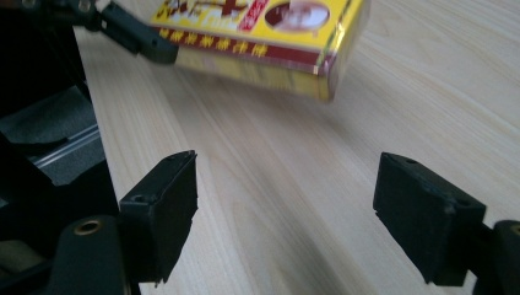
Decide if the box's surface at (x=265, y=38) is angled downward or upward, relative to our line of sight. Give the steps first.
Normal (right, down, forward): (-0.28, -0.37, -0.89)
Result: Up.
